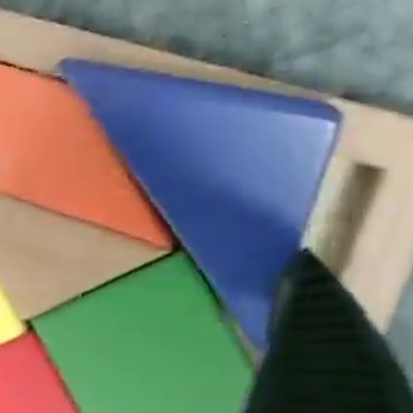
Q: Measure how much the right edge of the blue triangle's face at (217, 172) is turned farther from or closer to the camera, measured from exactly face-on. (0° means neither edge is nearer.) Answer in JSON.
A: {"direction": "farther", "degrees": 4}
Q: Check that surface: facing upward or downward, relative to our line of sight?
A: Down.
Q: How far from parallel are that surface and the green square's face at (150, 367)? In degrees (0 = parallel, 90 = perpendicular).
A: 2 degrees.
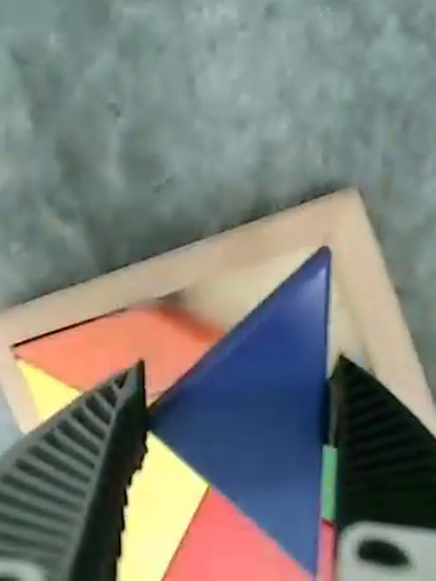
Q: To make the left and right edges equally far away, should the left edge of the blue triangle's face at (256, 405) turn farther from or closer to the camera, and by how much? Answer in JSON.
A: {"turn": "closer", "degrees": 1}
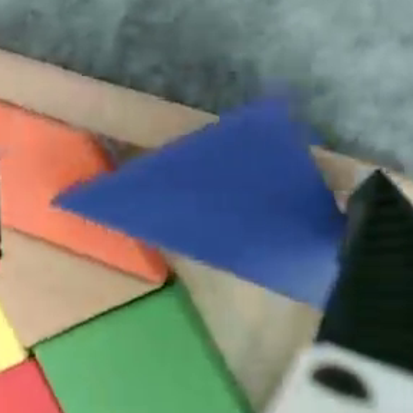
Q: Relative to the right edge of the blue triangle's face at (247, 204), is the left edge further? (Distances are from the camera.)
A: Nope.
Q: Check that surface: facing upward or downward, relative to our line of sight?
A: Down.
